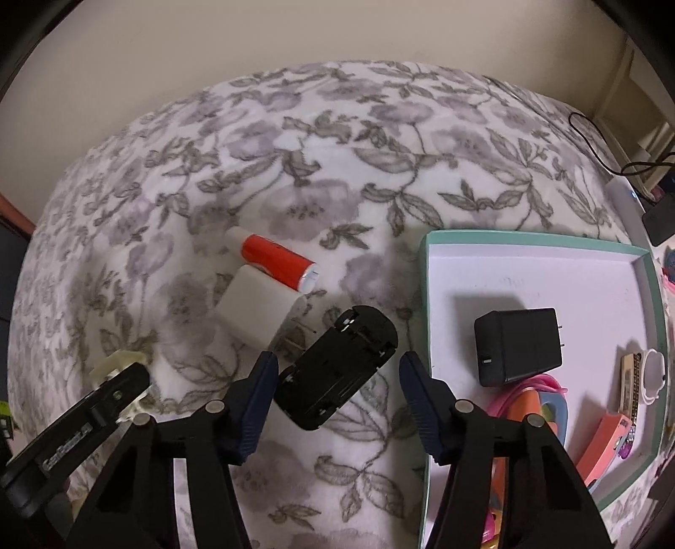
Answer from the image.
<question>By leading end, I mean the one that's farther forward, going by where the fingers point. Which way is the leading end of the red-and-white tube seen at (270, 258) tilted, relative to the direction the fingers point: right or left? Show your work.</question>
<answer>Ends: left (225, 233); right (316, 283)
Axis, right to left (right, down, forward): [-0.82, -0.42, 0.38]
Fingers: [-0.01, -0.20, 0.98]
Result: left</answer>
